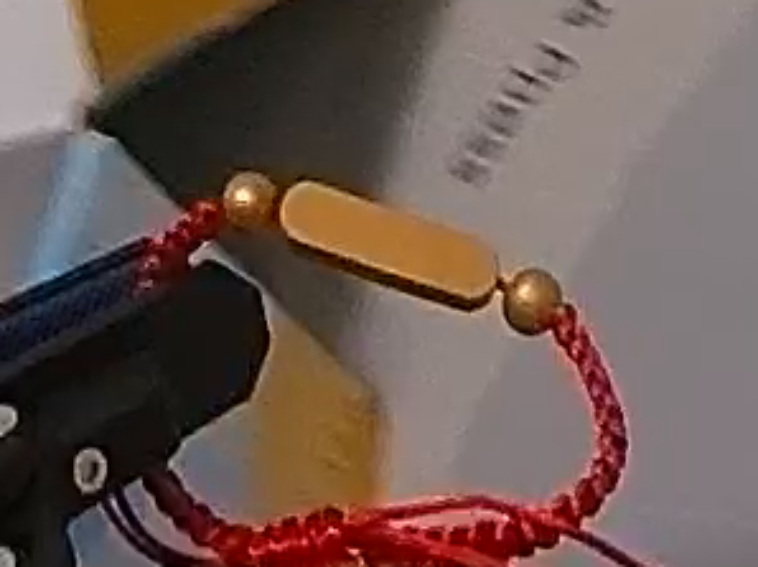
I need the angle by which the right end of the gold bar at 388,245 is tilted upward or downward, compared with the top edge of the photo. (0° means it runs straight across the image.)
downward by 21 deg
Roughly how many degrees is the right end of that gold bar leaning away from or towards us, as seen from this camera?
towards us by 16 deg
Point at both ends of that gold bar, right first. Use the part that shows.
500,287 and 278,202
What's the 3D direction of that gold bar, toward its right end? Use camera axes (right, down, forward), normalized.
x=0.91, y=0.30, z=-0.28
